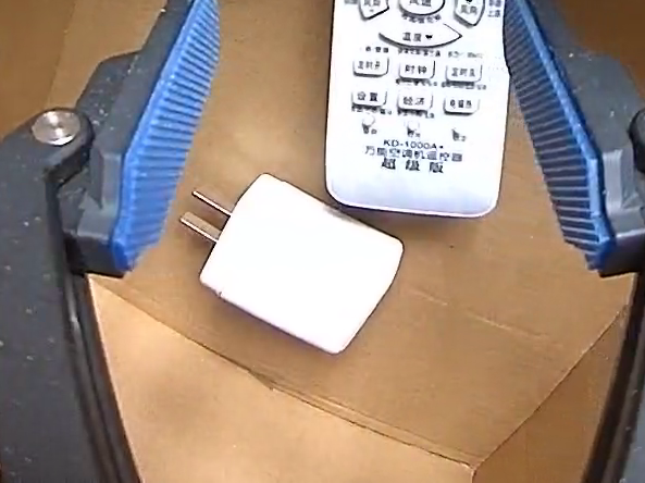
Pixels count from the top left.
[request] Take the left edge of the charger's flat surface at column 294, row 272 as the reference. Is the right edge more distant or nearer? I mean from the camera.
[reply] nearer
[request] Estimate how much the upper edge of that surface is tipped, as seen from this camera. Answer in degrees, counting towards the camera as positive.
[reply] 29
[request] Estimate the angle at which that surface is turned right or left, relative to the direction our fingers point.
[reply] 9 deg left
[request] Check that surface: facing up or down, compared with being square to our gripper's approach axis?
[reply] up
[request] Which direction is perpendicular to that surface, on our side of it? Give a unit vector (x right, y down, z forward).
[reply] [-0.20, 0.43, -0.88]
